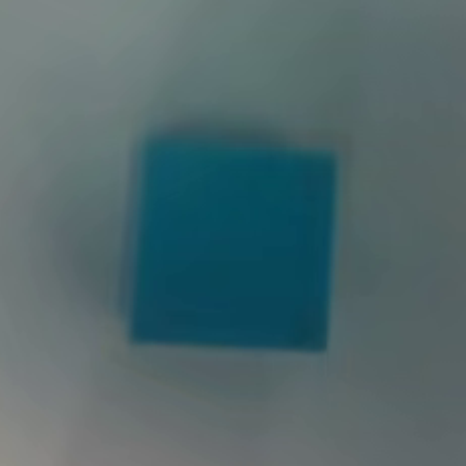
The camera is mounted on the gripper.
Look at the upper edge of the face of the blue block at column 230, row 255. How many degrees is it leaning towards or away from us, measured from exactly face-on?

2 degrees away.

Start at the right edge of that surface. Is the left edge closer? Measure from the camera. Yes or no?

Yes.

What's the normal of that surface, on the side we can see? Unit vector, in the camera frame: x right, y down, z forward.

[0.15, -0.06, -0.99]

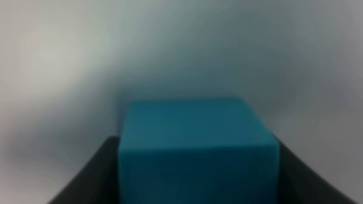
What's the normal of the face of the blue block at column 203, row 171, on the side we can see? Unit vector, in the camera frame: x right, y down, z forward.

[0.10, 0.29, -0.95]

